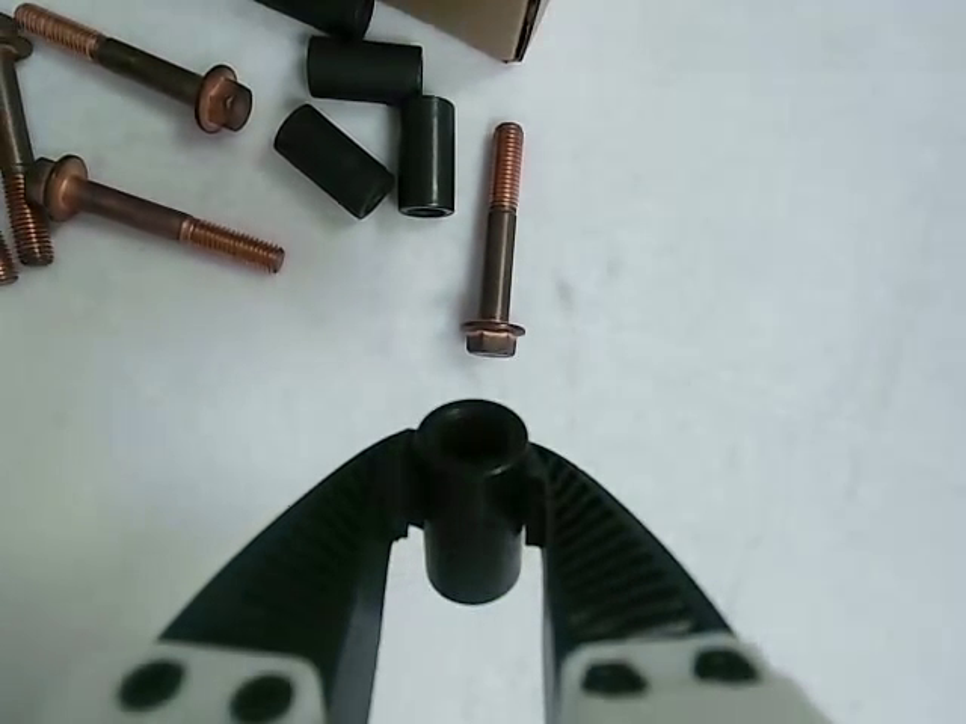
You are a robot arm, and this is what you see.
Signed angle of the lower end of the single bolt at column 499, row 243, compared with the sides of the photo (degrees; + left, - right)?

5

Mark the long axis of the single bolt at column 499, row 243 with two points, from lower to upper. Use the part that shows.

column 489, row 356 and column 511, row 122

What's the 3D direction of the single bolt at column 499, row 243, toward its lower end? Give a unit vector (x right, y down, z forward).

[-0.10, 0.99, -0.06]

